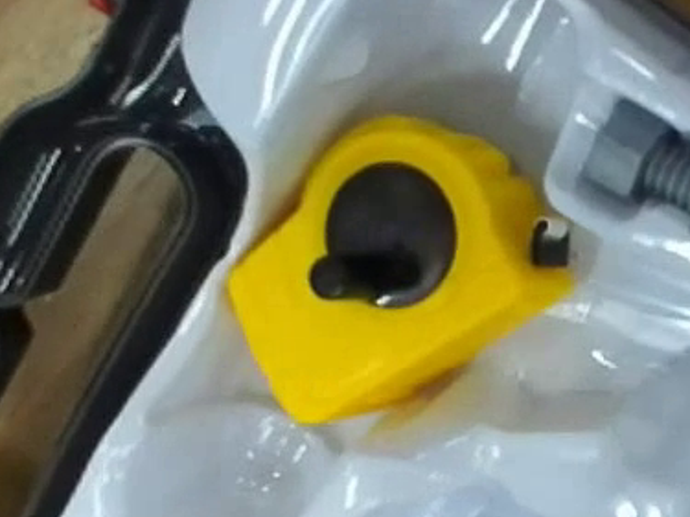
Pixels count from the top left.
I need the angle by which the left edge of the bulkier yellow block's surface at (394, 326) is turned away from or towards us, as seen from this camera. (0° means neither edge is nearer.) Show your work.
Normal (right, down, forward): (-0.53, 0.05, -0.85)
Result: 30° away
